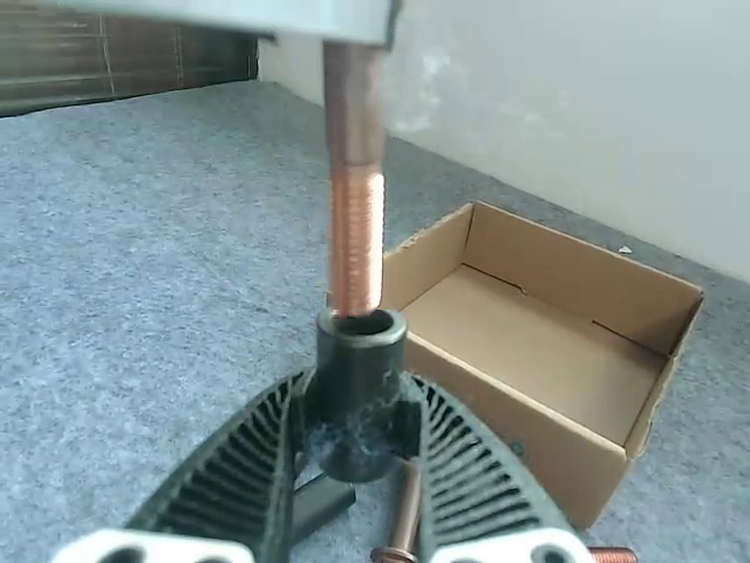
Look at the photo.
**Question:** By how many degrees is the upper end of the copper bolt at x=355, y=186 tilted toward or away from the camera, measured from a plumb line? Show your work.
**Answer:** Ends: upper x=355, y=43; lower x=355, y=316
Axis, lower to upper (right, down, forward): [0.02, -0.83, -0.56]
Up: [0.07, -0.82, -0.58]
Result: 1° away

